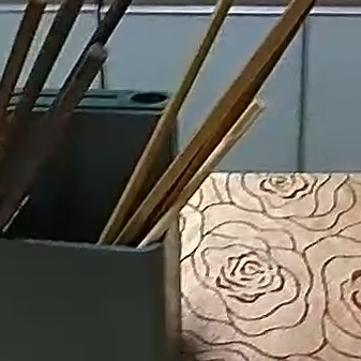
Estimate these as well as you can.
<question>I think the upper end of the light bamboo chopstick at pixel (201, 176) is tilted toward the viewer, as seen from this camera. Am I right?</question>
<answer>yep</answer>
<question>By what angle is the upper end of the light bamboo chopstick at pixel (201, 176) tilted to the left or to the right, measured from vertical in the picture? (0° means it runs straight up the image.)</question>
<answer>39 degrees to the right</answer>
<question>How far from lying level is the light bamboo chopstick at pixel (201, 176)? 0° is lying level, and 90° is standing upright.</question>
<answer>55 degrees</answer>
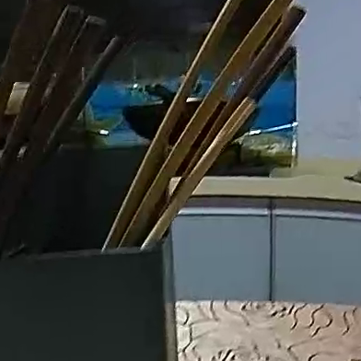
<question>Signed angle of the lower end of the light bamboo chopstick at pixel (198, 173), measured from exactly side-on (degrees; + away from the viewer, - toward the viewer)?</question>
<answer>6</answer>
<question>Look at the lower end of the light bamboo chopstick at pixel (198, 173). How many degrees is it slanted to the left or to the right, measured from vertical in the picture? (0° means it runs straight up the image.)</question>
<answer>36 degrees to the left</answer>
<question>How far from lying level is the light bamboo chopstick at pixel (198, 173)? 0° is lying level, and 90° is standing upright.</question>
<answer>54 degrees</answer>
